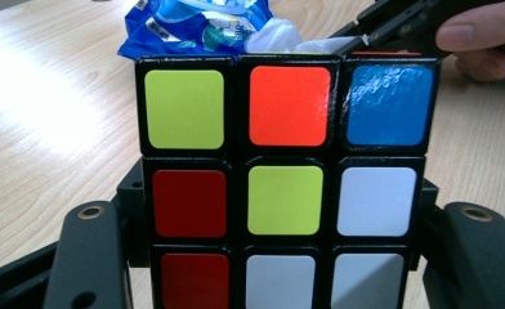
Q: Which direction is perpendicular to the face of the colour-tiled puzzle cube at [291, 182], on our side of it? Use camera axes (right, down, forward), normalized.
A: x=0.01, y=0.18, z=-0.98
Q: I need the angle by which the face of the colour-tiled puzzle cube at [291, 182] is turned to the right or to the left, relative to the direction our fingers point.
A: 3° to the left.
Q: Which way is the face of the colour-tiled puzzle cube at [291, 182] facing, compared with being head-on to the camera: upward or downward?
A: Downward.
